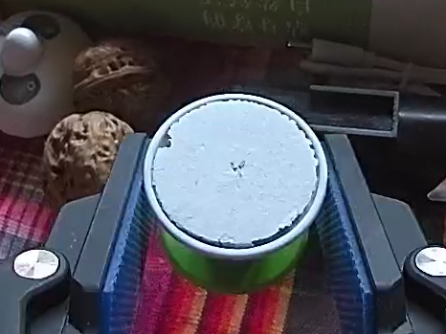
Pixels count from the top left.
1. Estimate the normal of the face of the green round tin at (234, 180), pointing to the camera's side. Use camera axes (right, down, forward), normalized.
[-0.07, -0.37, -0.93]
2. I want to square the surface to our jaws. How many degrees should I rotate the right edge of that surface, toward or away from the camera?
Turn it away from the camera by 4 degrees.
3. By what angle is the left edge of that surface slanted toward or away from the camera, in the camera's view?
Away by 3 degrees.
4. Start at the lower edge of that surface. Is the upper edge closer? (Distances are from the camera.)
Nope.
